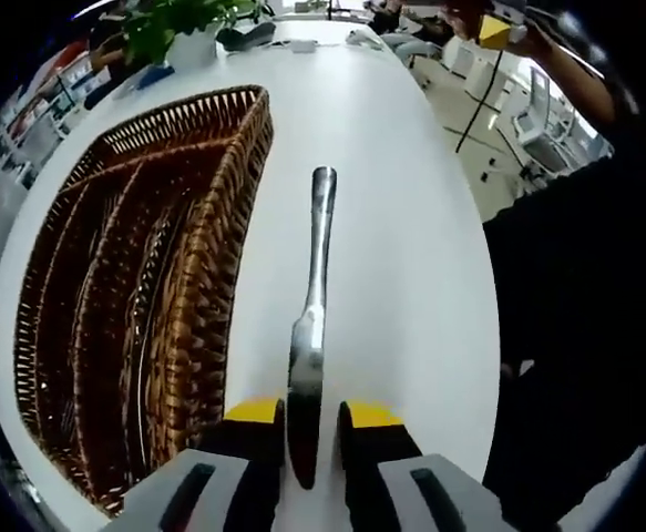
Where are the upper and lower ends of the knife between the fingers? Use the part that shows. (327, 166) and (296, 488)
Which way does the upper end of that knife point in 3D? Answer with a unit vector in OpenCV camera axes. (0.07, -0.87, 0.48)
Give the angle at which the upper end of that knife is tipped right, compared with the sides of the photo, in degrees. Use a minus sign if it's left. 6
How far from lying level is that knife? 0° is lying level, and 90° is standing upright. 5 degrees
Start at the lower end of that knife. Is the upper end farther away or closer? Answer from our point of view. farther away
